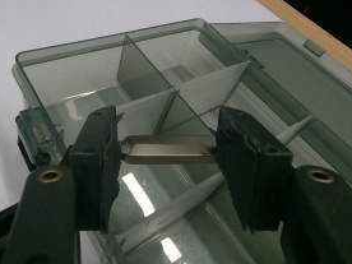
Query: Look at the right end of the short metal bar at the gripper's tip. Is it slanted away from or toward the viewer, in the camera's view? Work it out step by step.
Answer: Ends: right column 215, row 149; left column 120, row 149
Axis, left to right (right, down, forward): (0.98, 0.00, 0.20)
Result: away from the viewer
